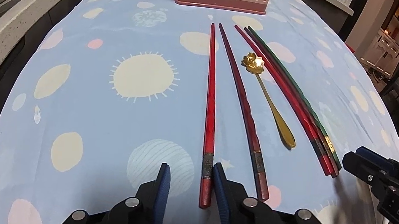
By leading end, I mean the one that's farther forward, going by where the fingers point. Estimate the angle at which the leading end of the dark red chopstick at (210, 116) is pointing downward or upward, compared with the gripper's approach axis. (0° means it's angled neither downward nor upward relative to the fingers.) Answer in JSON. {"direction": "up", "degrees": 42}
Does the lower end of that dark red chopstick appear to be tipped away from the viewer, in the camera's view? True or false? false
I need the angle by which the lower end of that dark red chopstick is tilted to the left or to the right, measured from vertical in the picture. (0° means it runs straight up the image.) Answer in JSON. {"direction": "left", "degrees": 3}
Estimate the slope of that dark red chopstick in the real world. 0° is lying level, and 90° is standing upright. 1°
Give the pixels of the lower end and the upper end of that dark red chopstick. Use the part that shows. (204, 208) and (212, 23)
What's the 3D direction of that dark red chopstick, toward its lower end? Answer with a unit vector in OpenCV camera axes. (-0.07, 0.81, -0.58)
